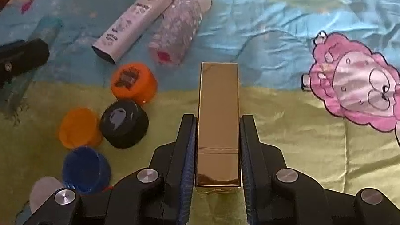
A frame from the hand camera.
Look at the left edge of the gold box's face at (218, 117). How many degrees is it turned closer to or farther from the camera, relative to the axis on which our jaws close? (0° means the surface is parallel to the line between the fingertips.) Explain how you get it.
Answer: Normal (right, down, forward): [-0.17, -0.48, -0.86]
Line between the fingertips: [1.00, 0.01, -0.07]
Result: 7 degrees farther from the camera
